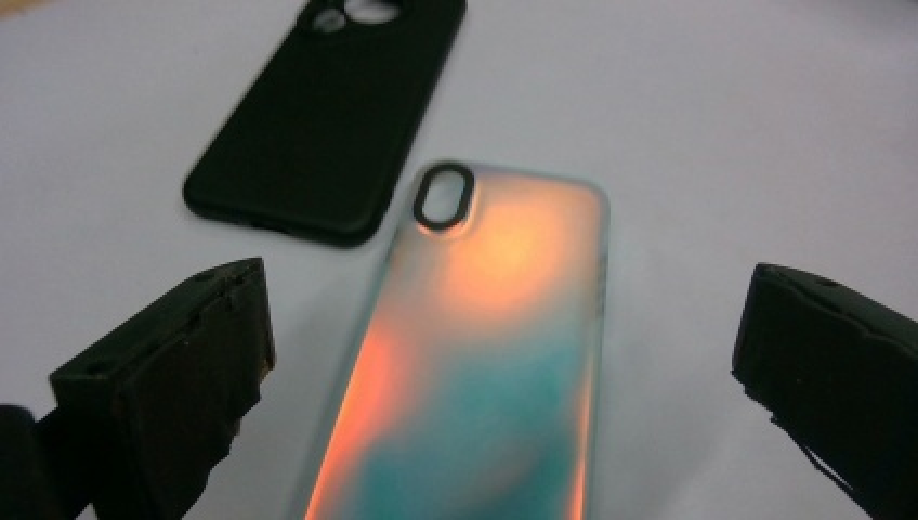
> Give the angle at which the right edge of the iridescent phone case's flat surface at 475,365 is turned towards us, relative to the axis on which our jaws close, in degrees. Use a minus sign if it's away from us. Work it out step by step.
Normal (right, down, forward): [0.02, -0.49, -0.87]
Line between the fingertips: [1.00, 0.00, 0.00]
Result: -1
